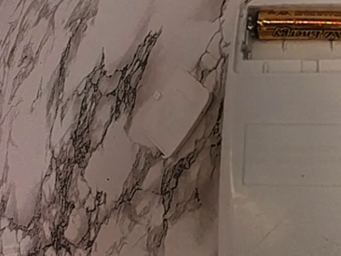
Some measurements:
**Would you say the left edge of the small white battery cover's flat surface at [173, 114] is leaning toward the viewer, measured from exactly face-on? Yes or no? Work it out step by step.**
Normal (right, down, forward): (-0.58, -0.08, -0.81)
Result: No

